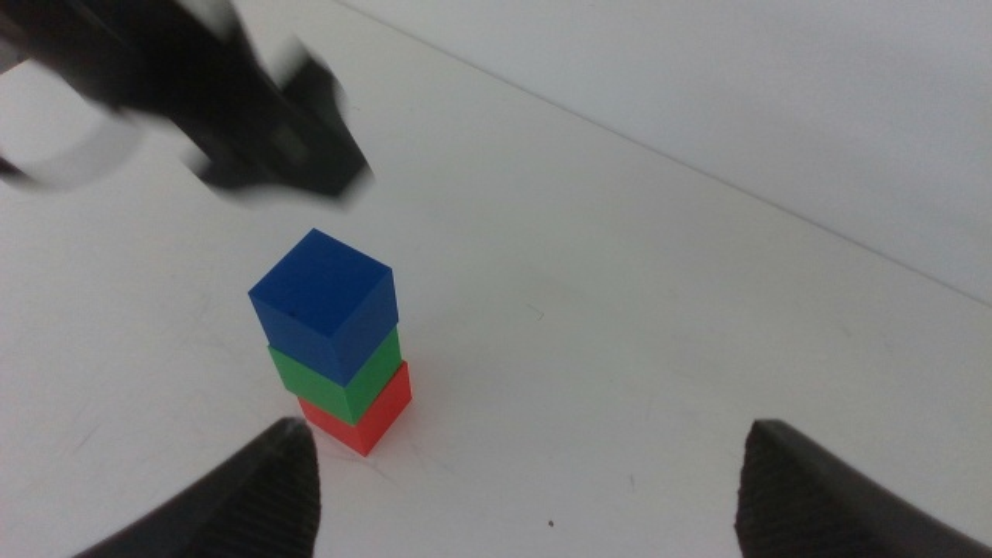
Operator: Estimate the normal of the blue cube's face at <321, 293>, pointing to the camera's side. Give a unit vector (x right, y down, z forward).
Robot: [0.06, -0.54, -0.84]
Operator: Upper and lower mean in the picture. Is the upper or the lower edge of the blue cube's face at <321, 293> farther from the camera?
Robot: upper
